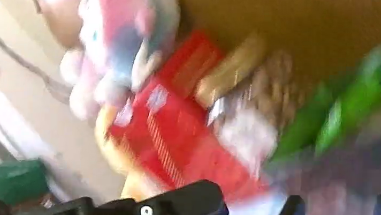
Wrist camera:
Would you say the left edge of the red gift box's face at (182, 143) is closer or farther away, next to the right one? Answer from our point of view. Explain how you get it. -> Normal (right, down, forward): (-0.53, 0.61, -0.59)
Result: farther away
